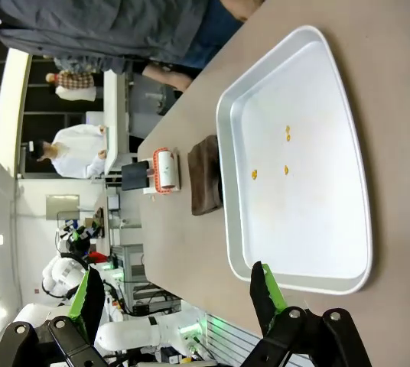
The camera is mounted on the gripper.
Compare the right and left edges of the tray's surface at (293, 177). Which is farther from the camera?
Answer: left
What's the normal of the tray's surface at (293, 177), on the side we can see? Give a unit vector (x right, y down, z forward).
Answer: x=-0.88, y=0.00, z=-0.47
